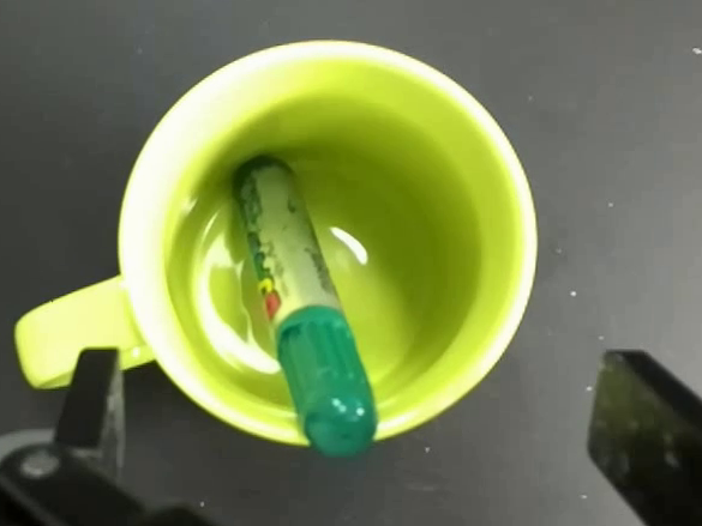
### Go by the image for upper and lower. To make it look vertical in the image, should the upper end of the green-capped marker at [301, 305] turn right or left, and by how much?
Turn it right by 18°.

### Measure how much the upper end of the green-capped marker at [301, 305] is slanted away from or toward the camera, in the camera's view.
Away from the camera by 56°.

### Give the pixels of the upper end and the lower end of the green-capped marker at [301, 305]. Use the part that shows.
[253, 159] and [351, 454]

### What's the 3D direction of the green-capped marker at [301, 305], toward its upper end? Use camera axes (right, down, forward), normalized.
[-0.23, -0.52, 0.82]

